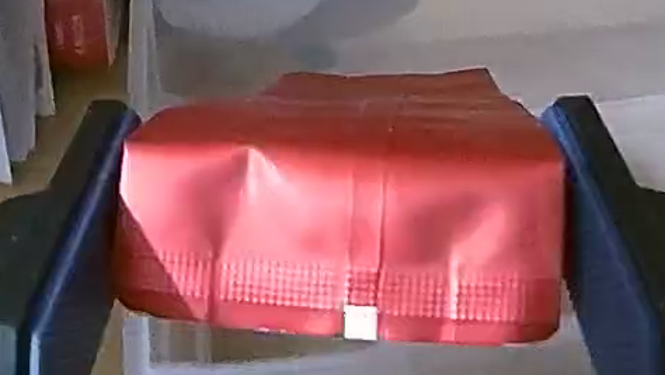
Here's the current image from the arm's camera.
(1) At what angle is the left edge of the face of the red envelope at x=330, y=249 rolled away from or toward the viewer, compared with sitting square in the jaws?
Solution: 4 deg away
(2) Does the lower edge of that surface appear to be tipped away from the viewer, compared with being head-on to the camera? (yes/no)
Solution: yes
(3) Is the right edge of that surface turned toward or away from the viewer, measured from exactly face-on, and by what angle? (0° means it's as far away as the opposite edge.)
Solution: 5 deg toward
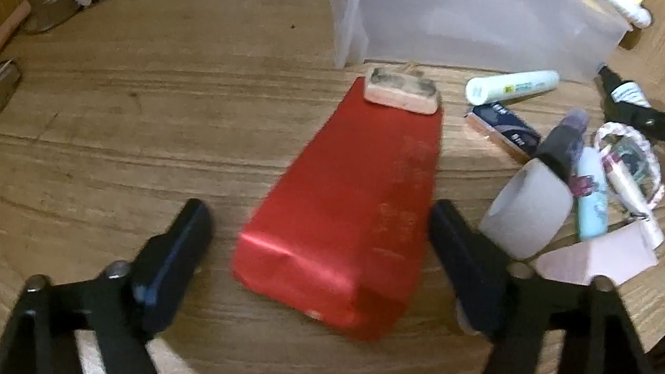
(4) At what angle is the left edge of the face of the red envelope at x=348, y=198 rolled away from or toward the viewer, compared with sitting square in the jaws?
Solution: 11 deg toward
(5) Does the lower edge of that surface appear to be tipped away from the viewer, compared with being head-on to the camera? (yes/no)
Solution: no
